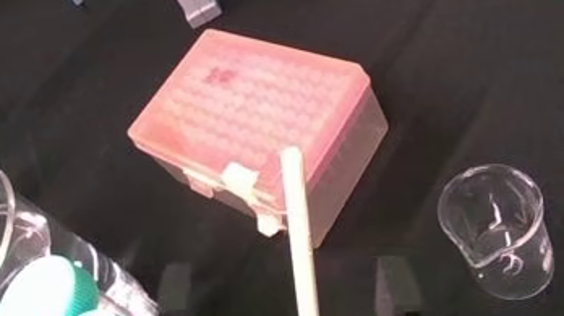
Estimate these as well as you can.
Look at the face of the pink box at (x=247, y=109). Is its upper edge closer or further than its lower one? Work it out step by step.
Normal (right, down, forward): x=-0.40, y=-0.51, z=-0.76
Result: further
